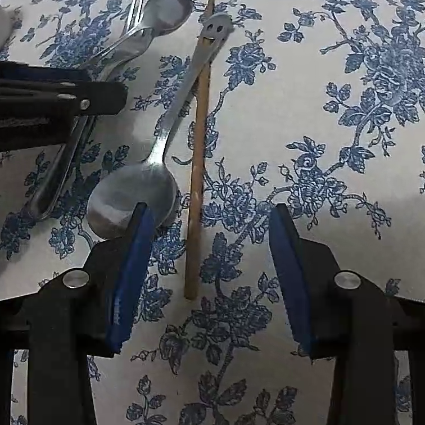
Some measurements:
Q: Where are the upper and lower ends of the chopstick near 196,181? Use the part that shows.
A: 205,63 and 189,299
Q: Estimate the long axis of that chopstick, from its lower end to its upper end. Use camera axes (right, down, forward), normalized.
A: (0.04, -0.95, 0.32)
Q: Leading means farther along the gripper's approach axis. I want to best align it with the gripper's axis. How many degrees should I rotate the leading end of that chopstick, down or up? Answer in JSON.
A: {"turn": "down", "degrees": 43}
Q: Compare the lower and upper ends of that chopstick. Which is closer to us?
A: The lower end
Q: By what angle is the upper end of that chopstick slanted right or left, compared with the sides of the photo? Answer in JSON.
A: {"direction": "right", "degrees": 4}
